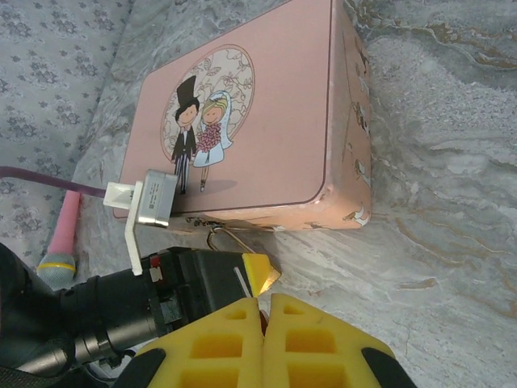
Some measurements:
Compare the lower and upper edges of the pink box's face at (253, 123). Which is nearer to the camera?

lower

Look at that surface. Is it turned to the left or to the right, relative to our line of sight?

left

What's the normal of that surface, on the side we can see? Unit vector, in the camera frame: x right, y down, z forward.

[-0.60, -0.26, -0.76]

